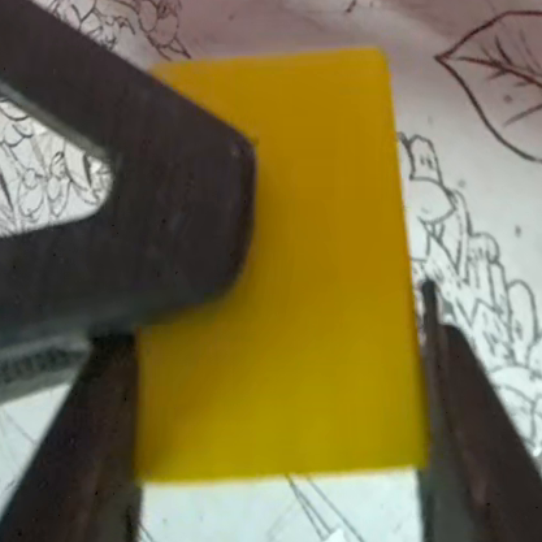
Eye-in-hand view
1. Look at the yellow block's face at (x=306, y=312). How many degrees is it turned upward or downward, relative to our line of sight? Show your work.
Normal (right, down, forward): [-0.09, -0.21, -0.97]
Result: 10° upward
